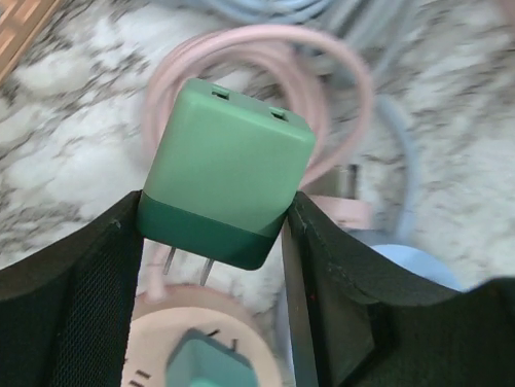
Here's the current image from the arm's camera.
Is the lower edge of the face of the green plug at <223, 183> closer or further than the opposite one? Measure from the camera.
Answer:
Further.
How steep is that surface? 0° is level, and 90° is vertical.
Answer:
16 deg.
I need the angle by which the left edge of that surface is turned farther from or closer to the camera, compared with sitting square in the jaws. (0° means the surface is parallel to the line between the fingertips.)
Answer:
2 deg farther.
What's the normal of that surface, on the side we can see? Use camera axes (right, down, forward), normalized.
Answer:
[0.03, 0.38, -0.92]
